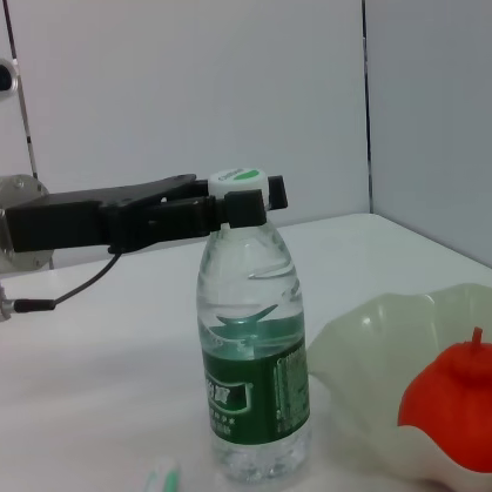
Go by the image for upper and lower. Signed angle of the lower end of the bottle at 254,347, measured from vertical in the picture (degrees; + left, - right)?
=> -4
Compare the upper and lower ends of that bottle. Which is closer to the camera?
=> upper
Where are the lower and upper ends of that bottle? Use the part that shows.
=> 263,481 and 246,223
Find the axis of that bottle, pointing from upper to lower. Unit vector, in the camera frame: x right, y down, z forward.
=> x=0.07, y=0.98, z=0.19
